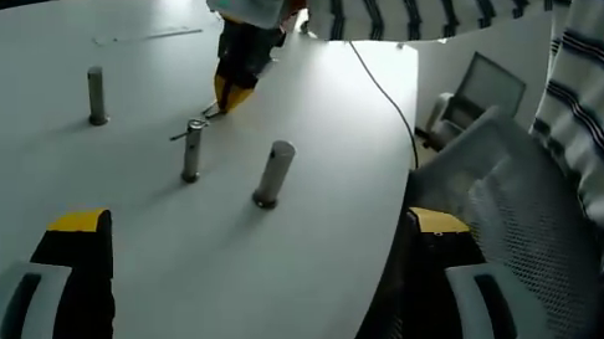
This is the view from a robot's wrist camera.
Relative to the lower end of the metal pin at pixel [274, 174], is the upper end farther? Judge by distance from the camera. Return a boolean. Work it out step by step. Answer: Ends: upper [286, 141]; lower [261, 207]
Axis, lower to upper (right, down, forward): [0.32, -0.73, -0.61]
Result: False
